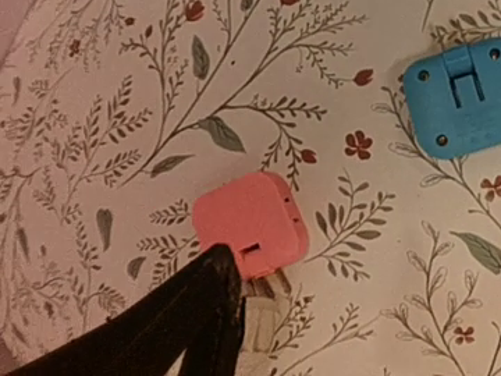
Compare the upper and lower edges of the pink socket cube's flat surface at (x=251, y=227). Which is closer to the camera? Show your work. Normal (right, down, forward): x=-0.47, y=0.07, z=-0.88
Result: The upper edge.
